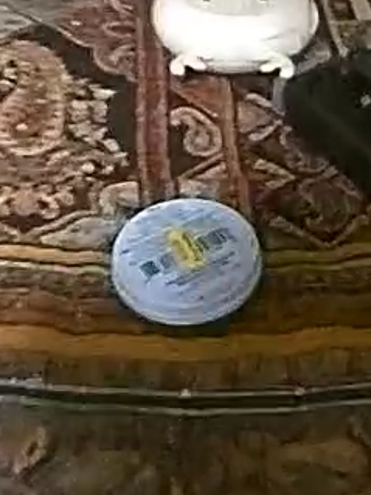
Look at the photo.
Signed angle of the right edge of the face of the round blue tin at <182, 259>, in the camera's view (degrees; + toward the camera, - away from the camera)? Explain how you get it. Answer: Normal (right, down, forward): (-0.06, -0.63, -0.77)
Result: 5
